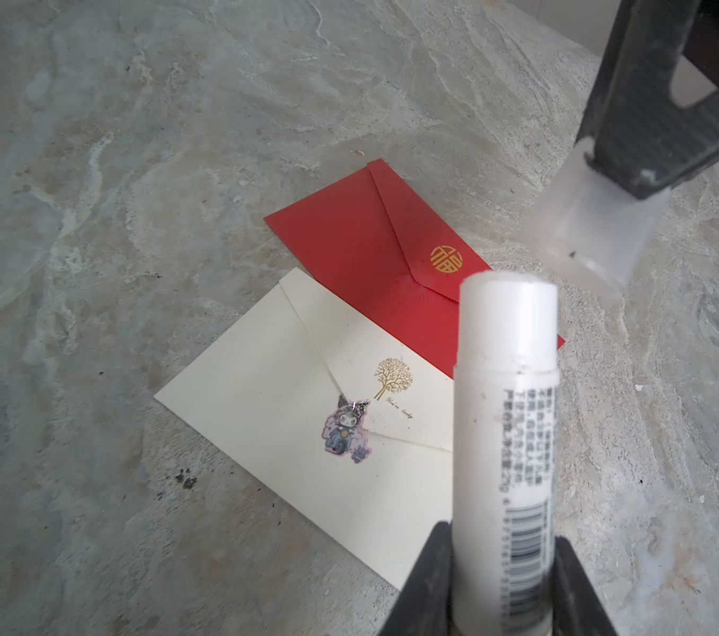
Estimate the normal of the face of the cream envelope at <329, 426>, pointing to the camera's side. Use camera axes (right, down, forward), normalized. x=-0.12, y=-0.44, z=-0.89
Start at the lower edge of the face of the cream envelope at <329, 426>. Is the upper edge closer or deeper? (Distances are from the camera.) Deeper.
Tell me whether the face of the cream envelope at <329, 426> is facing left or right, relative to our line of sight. Left.
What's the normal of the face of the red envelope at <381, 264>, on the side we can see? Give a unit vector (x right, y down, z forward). x=-0.13, y=-0.47, z=-0.87
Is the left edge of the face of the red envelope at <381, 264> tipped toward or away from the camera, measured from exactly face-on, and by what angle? 5 degrees away.
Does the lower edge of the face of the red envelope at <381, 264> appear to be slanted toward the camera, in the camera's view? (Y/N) Y
